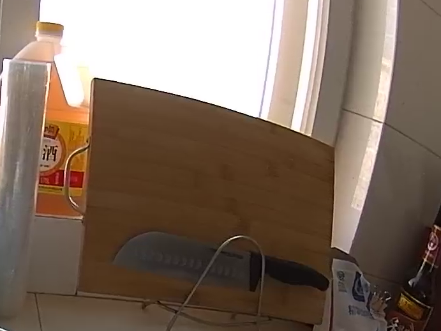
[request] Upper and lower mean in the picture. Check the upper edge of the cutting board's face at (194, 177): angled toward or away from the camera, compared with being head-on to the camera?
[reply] away from the camera
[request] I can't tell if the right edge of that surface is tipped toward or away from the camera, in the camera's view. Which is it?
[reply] away from the camera
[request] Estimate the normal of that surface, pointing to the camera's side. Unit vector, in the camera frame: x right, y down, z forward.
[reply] (0.48, -0.16, -0.86)
